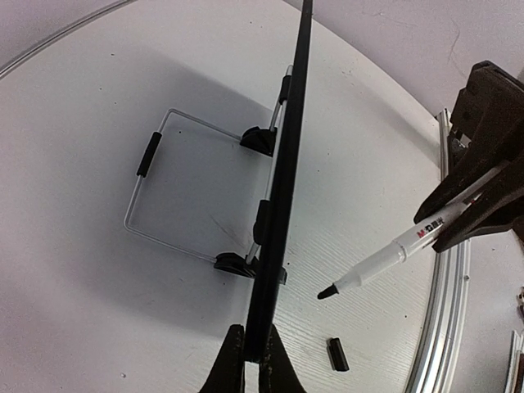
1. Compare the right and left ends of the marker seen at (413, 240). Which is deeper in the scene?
Right
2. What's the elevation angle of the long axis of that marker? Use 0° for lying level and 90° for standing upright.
24 degrees
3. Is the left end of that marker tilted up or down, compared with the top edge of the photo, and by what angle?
36 degrees down
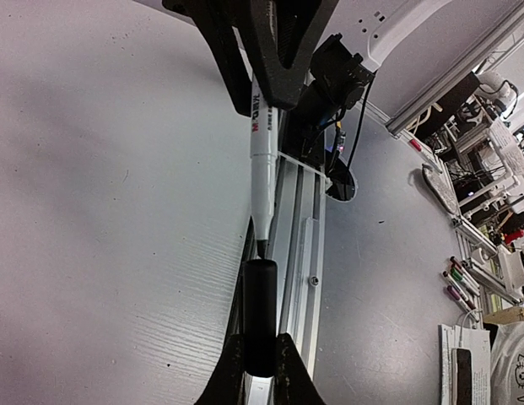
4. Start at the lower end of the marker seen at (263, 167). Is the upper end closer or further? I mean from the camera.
Further
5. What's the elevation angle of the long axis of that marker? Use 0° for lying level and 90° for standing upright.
23 degrees
